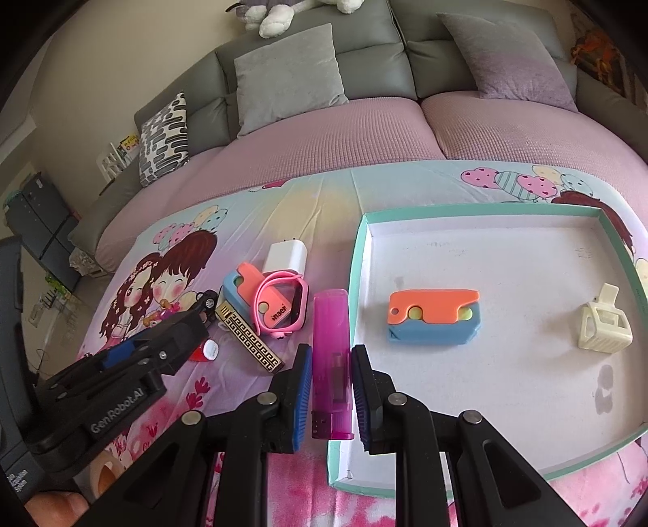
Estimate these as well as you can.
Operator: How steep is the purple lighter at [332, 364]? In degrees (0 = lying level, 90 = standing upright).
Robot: 5°
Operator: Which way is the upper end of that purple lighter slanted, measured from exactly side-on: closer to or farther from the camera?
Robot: farther
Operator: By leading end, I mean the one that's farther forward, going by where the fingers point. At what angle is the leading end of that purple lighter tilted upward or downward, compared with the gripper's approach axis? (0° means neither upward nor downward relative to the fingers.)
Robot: 45° up
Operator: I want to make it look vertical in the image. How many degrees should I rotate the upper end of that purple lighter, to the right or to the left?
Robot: turn it 1° right
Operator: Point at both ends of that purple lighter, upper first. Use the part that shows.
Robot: [330, 289] and [333, 439]
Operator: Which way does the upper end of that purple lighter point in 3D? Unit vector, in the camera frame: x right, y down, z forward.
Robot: [0.00, -0.81, 0.58]
